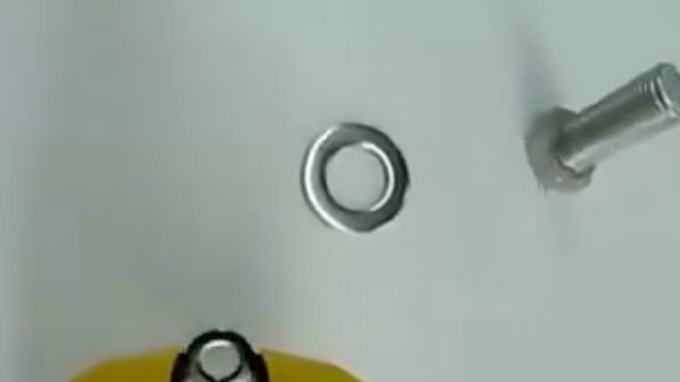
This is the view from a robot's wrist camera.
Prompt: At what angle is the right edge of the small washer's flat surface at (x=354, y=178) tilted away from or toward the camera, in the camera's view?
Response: 17° away

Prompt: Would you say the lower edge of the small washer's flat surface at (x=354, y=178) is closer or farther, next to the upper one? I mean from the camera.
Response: closer

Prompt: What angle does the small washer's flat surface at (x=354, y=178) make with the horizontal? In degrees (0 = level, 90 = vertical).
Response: 0°

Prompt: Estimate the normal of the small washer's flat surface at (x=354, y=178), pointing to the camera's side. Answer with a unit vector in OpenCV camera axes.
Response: x=0.25, y=-0.21, z=-0.94

